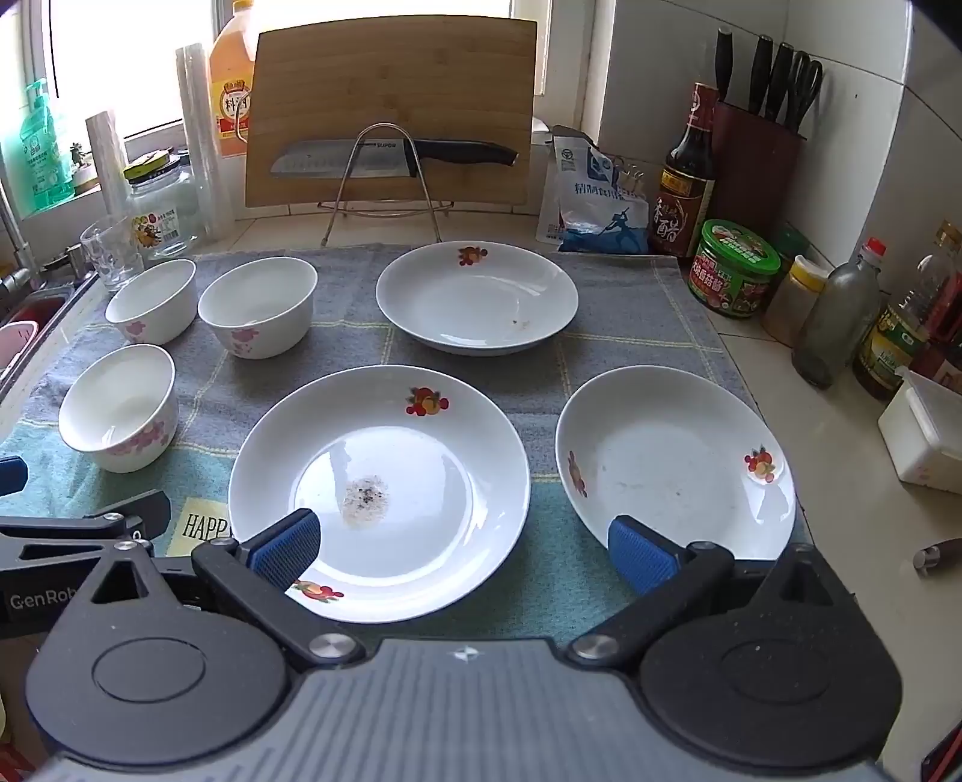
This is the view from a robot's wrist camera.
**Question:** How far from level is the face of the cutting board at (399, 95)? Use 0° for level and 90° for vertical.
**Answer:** 66 degrees

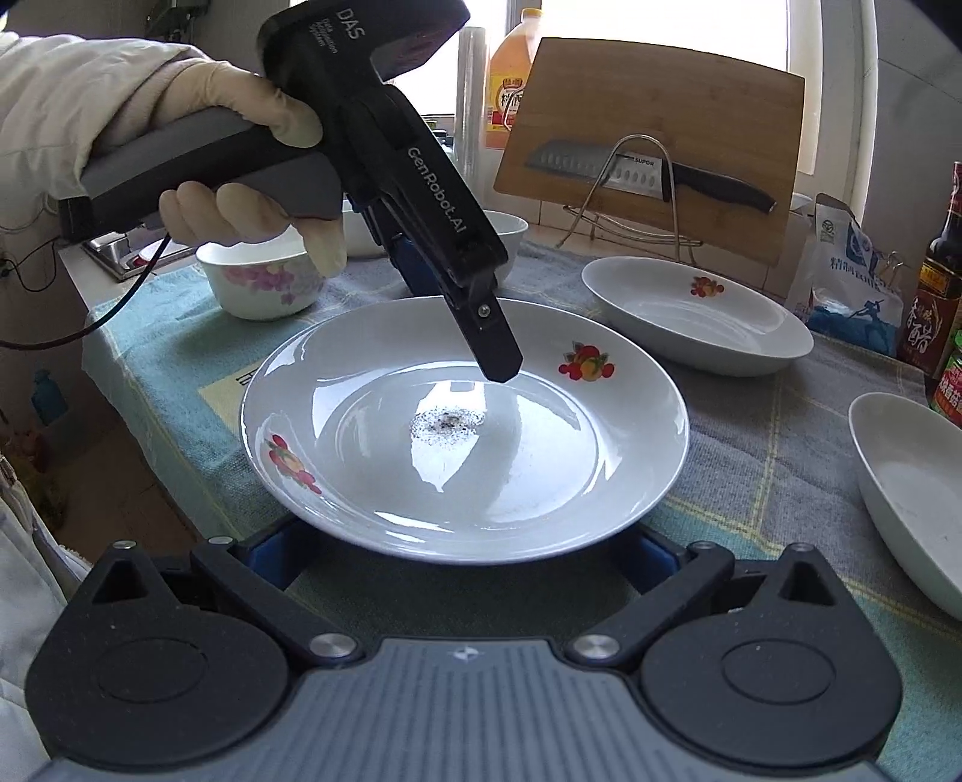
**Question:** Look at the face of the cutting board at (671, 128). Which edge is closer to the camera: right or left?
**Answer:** right

